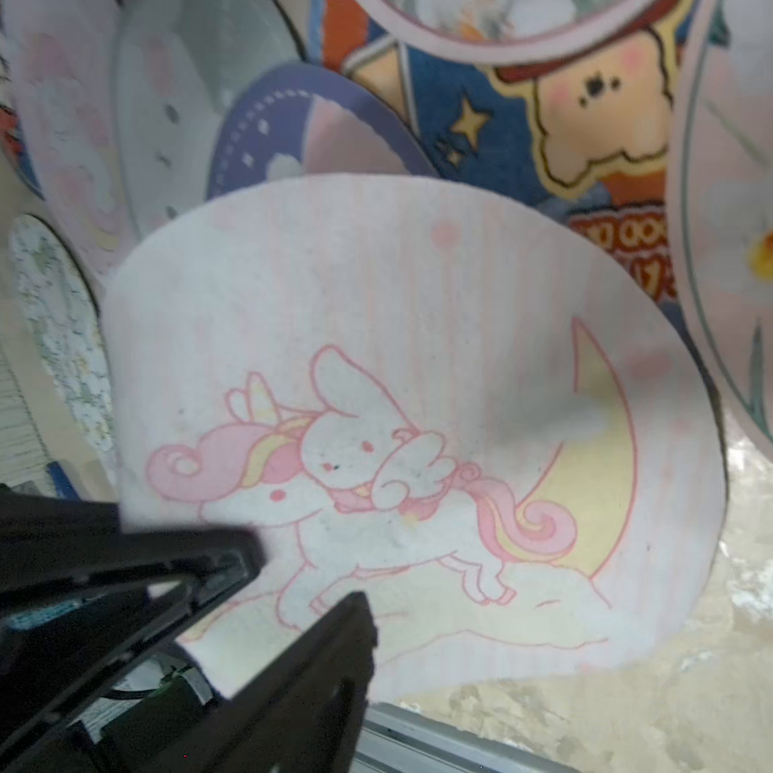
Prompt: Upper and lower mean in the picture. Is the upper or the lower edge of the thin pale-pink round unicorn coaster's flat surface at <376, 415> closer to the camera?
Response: The upper edge

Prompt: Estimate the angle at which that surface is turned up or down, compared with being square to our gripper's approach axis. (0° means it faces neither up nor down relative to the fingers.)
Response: 8 degrees up

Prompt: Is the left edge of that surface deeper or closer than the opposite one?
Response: Deeper

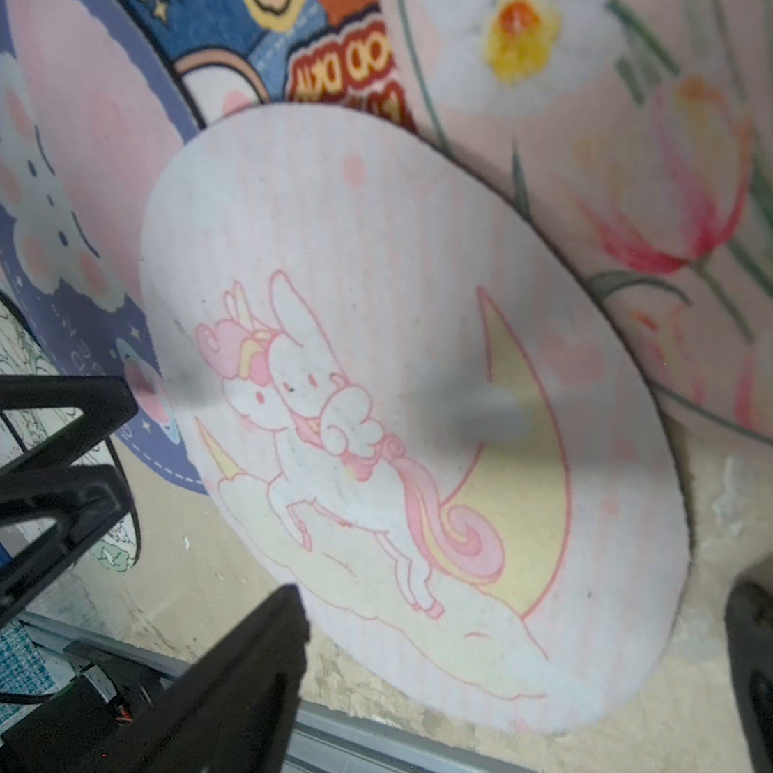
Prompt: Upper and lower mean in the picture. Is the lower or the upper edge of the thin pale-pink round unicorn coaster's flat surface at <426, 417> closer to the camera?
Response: The upper edge

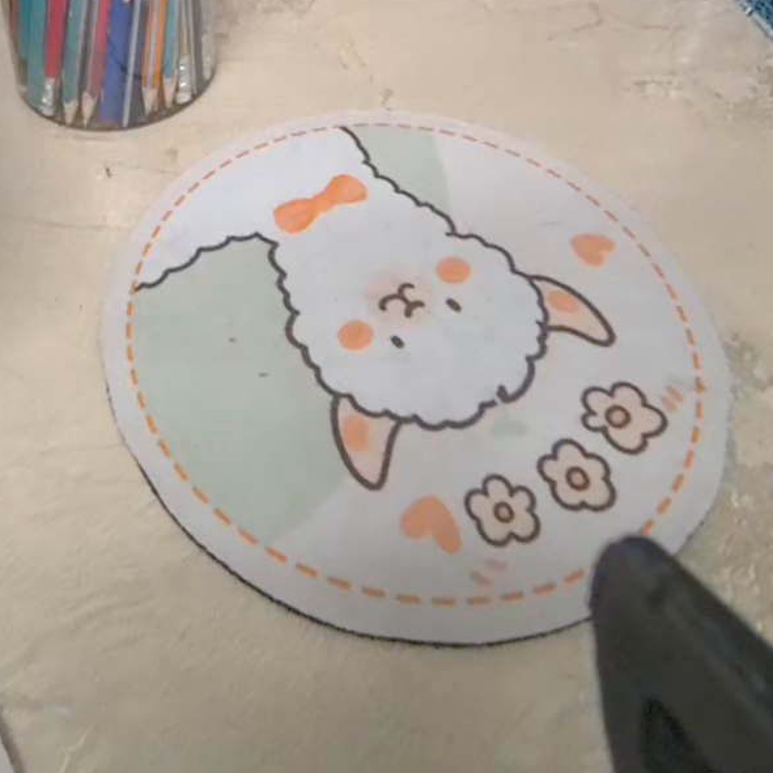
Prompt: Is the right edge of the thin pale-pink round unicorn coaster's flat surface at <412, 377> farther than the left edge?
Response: Yes

